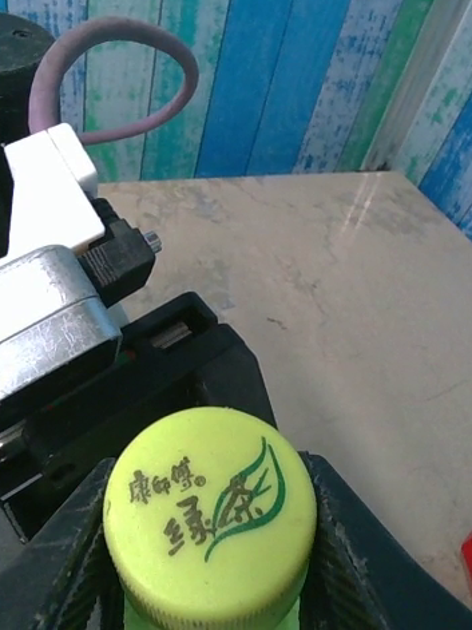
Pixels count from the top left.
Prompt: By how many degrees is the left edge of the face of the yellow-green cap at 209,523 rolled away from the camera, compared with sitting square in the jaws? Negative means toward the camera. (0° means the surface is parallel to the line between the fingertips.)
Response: -4

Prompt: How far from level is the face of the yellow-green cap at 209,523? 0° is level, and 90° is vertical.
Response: 7°.

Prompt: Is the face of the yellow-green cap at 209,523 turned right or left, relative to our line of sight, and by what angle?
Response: Right by 4°.

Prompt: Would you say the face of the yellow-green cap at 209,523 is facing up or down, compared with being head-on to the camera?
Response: Up.

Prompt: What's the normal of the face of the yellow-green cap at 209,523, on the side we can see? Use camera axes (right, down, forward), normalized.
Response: (0.10, -0.66, -0.75)

